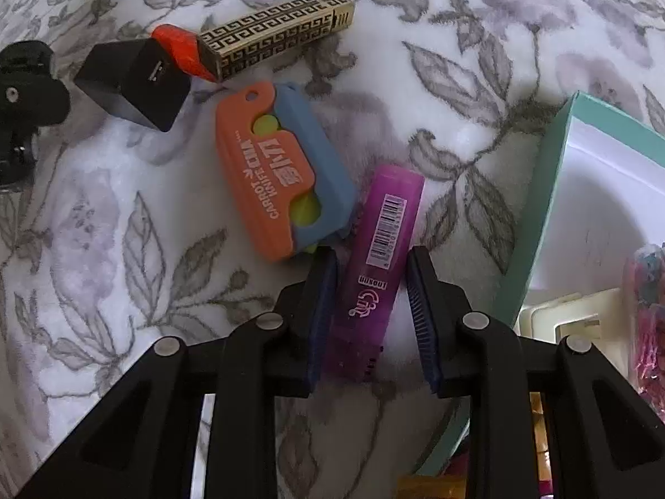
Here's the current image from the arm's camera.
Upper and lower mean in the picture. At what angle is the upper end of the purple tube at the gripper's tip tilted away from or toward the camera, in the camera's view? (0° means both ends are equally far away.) 4° away
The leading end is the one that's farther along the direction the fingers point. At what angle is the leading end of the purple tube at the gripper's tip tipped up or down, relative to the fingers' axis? 54° up
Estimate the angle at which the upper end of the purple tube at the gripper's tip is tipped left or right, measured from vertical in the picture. 15° right
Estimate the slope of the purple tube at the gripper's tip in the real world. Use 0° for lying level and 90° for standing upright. 1°
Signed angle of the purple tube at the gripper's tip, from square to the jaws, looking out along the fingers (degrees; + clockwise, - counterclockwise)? 18
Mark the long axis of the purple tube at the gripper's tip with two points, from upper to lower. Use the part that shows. <401, 167> and <345, 378>
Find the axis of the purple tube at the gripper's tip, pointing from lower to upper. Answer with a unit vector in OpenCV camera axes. (0.28, -0.96, 0.10)
